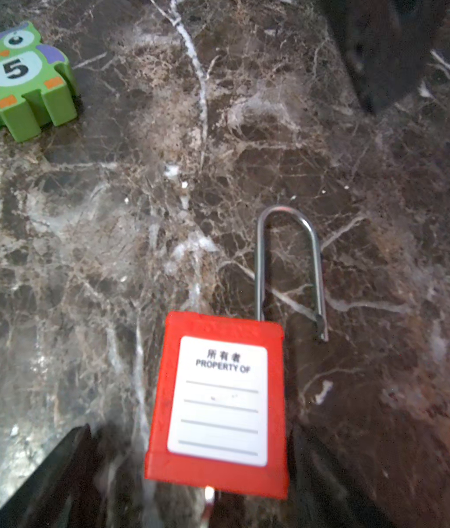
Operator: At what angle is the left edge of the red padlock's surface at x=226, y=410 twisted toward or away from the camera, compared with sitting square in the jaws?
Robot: 0°
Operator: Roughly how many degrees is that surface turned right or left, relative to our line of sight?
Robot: 7° right
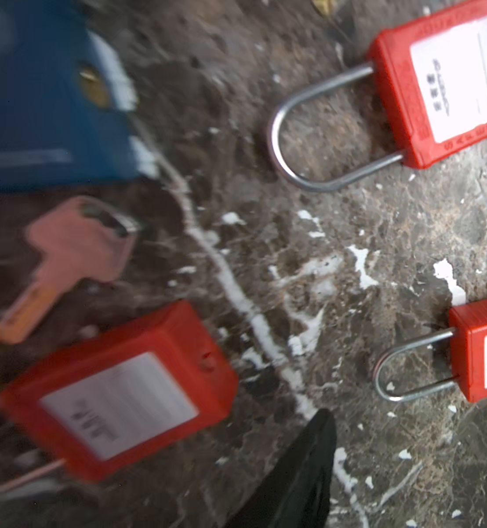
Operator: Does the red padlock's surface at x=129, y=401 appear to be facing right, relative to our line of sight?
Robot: no
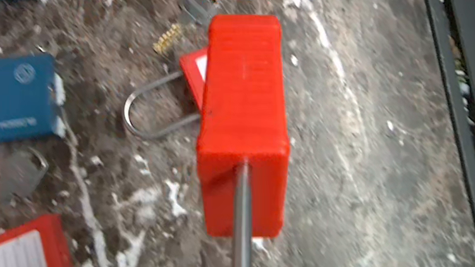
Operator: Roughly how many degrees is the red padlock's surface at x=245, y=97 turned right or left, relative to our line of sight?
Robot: 0°
